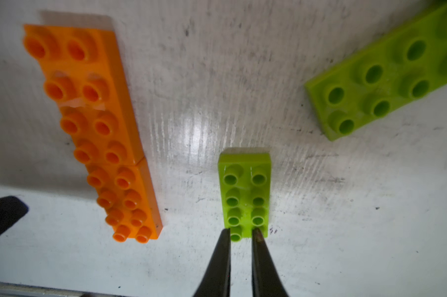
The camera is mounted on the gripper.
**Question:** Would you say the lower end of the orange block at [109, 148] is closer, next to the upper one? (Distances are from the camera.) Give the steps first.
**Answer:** Ends: lower [146, 244]; upper [61, 26]
Axis, upper to lower (right, down, forward): [0.07, 0.89, 0.45]
Result: No.

